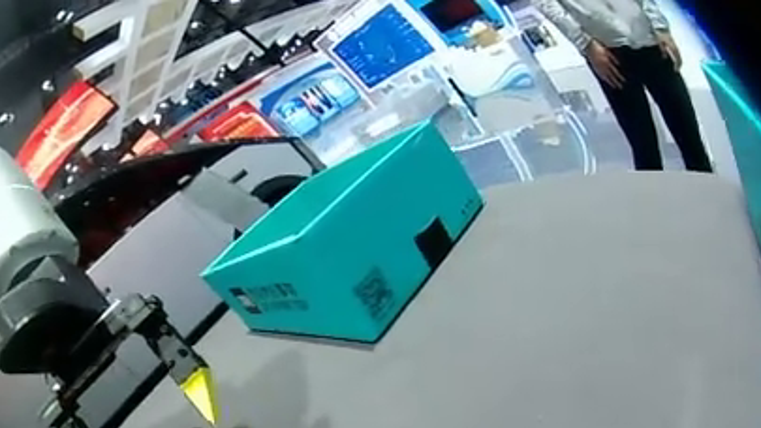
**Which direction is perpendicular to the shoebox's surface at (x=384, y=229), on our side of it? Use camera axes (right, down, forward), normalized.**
[0.65, -0.19, -0.74]

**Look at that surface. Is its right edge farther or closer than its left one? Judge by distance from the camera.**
Farther.

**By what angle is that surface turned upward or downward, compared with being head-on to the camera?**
12 degrees up.

